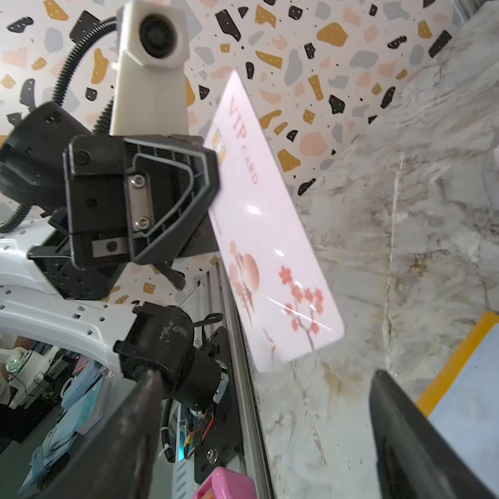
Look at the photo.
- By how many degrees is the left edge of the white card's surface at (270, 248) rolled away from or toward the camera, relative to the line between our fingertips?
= 59° away
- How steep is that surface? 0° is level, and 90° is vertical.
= 45°
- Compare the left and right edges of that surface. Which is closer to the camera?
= right
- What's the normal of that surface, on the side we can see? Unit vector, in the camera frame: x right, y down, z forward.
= [-0.87, 0.15, -0.46]
